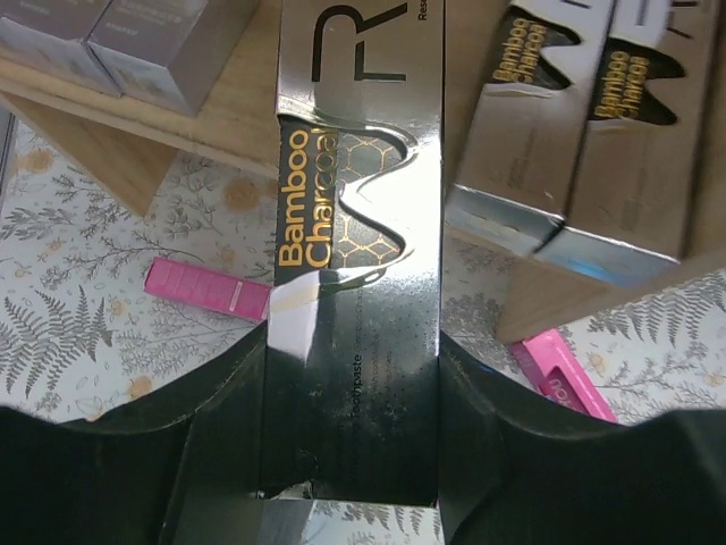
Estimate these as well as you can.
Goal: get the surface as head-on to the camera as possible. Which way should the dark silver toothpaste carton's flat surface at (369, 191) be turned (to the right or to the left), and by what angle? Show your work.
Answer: Normal (right, down, forward): x=-0.04, y=-0.12, z=-0.99
Result: Turn it right by 1°.
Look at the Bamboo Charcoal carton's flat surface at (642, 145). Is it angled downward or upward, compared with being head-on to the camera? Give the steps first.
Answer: Normal (right, down, forward): x=-0.02, y=-0.28, z=-0.96
Result: Up.
